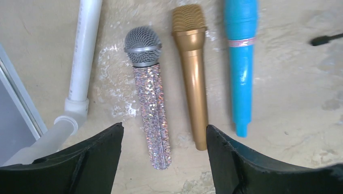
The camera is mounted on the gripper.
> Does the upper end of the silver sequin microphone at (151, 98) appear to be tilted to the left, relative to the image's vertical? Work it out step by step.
Ends: upper (139, 26); lower (162, 169)
Result: yes
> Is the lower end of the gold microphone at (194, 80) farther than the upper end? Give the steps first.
Ends: lower (201, 150); upper (186, 5)
Axis, upper to lower (right, down, forward): x=0.16, y=0.88, z=0.45
Result: yes
